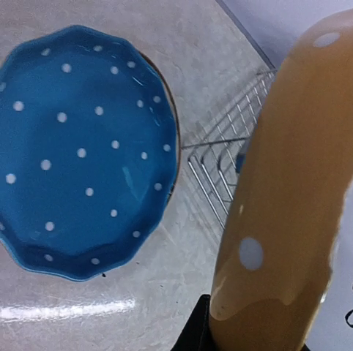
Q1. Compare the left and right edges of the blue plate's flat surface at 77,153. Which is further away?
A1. Right

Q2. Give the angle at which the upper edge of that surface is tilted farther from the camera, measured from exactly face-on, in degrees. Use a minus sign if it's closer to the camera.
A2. -2

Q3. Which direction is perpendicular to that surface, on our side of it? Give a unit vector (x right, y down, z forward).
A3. [0.77, 0.08, -0.63]

